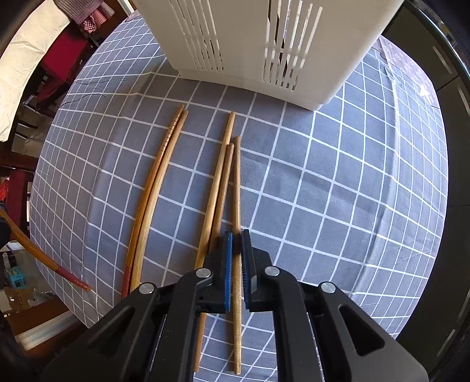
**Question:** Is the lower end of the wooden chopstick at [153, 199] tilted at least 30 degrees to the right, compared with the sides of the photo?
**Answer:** no

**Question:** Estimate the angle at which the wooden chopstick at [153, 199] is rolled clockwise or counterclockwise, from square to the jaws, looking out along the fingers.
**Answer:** clockwise by 18 degrees

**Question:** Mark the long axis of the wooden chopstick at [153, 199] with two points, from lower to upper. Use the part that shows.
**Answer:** [133, 292] and [186, 110]

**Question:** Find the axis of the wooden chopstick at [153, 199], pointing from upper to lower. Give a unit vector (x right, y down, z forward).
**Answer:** (-0.31, 0.95, -0.06)

